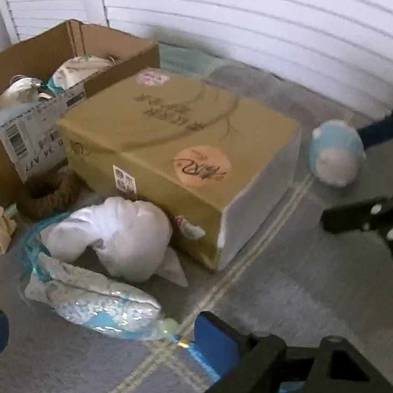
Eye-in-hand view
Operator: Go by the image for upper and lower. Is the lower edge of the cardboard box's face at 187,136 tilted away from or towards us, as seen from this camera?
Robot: towards us
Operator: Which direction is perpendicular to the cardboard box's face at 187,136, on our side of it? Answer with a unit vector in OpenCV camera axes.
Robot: [0.03, -0.67, -0.74]
